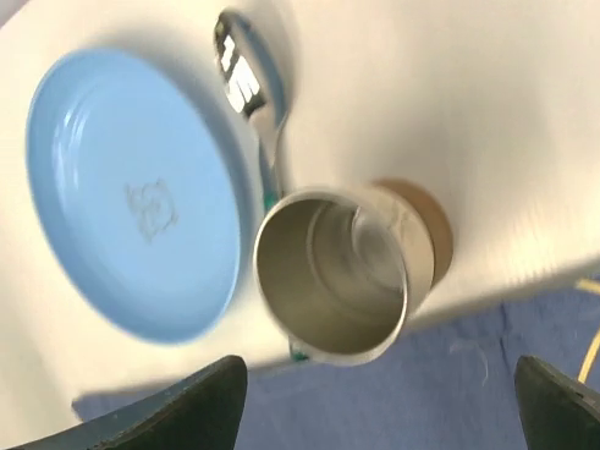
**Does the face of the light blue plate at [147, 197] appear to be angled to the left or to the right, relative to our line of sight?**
Left

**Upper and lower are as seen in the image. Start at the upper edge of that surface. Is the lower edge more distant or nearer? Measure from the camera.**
More distant

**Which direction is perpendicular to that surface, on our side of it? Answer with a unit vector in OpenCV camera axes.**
(-0.55, 0.22, -0.81)

